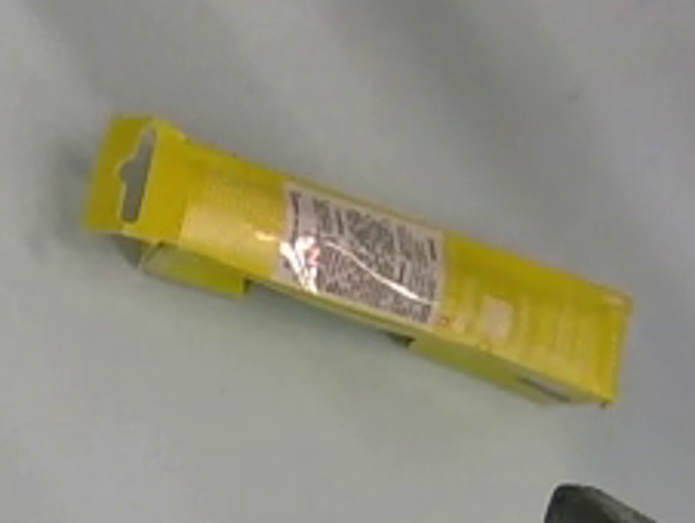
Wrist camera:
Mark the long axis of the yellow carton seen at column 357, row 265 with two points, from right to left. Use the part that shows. column 627, row 363 and column 95, row 172
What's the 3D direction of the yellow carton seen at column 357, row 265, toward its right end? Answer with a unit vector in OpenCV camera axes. [0.86, 0.31, 0.41]
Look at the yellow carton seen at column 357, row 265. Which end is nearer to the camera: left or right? the left end
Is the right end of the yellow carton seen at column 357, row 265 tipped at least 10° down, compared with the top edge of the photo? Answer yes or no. yes
